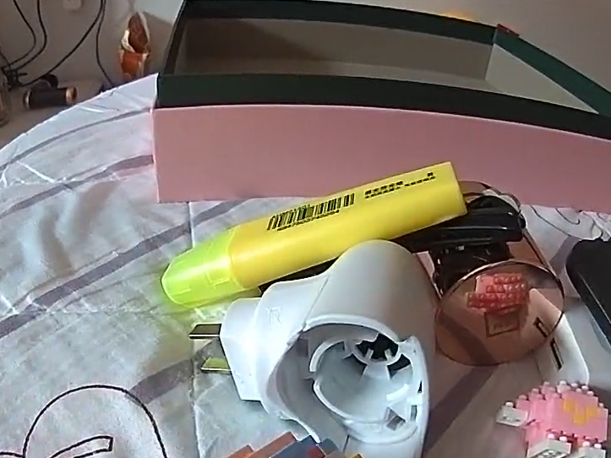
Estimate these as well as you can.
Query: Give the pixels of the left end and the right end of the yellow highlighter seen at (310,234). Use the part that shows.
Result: (163,293) and (458,182)
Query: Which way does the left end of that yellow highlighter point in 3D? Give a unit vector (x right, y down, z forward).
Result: x=-0.90, y=0.35, z=0.26
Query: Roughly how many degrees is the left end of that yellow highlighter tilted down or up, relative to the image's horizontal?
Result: Down by 21 degrees.
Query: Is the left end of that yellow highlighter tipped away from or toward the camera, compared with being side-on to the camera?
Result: Away from the camera.
